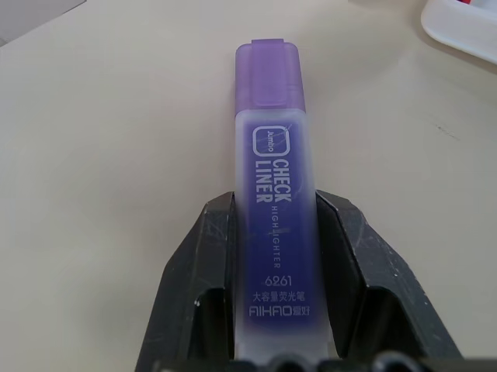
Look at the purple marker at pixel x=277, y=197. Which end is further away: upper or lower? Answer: upper
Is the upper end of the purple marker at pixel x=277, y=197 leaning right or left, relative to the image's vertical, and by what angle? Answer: 4° left
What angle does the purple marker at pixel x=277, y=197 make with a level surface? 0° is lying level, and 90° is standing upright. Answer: 1°
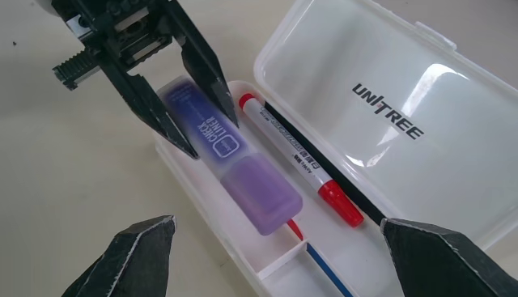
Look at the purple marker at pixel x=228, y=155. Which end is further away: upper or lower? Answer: upper
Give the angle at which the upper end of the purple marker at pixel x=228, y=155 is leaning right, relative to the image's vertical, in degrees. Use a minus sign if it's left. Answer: -39
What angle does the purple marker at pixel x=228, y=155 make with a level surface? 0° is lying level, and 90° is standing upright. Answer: 0°
